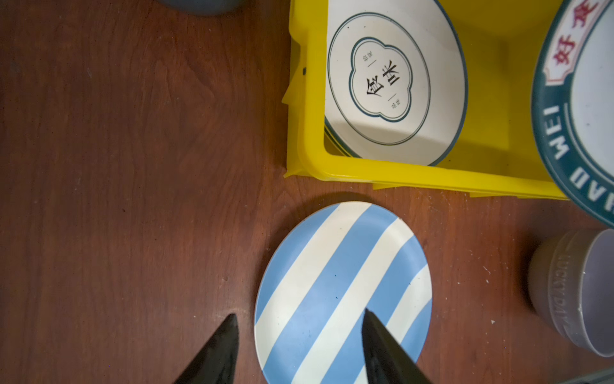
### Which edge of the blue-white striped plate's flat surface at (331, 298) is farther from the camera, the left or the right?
Right.

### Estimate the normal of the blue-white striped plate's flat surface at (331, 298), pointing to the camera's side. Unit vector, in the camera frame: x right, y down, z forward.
[0.35, -0.03, -0.94]

